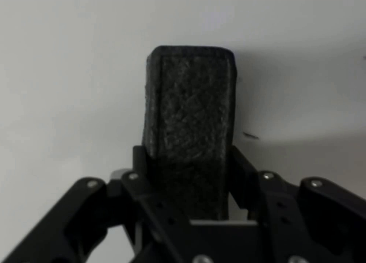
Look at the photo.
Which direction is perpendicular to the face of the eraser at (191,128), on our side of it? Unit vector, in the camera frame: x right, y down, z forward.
[0.15, 0.06, -0.99]

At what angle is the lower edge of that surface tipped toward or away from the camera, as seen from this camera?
away from the camera by 3°

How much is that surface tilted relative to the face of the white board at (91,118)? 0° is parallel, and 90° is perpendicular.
2°

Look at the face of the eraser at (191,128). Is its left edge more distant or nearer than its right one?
nearer

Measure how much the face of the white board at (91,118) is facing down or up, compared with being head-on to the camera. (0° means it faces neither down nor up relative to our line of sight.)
down by 2°

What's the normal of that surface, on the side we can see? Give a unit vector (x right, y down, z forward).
[0.17, 0.08, -0.98]

